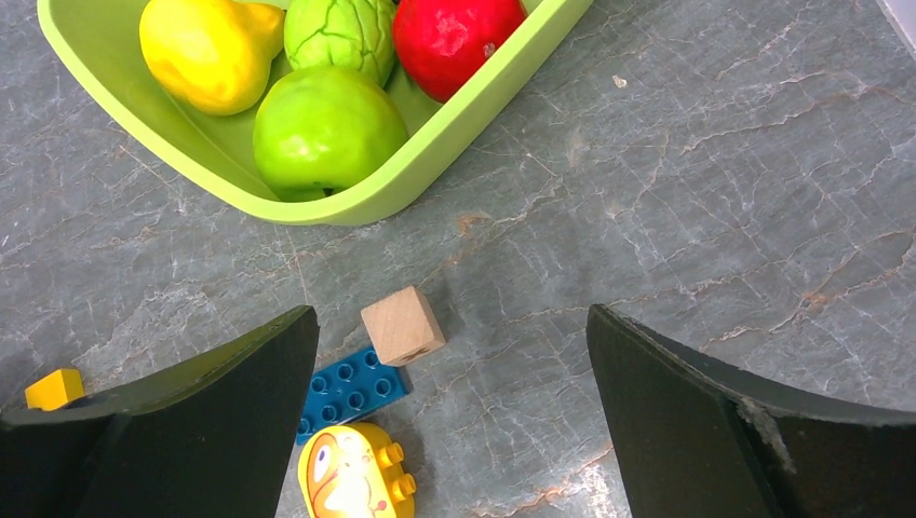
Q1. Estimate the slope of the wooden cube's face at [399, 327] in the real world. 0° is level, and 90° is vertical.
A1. 2 degrees.

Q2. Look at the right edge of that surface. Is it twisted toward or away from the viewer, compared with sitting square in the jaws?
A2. Toward.

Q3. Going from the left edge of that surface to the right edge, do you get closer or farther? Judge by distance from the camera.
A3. Closer.

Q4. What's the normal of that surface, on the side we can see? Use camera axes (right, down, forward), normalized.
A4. [-0.15, -0.24, -0.96]

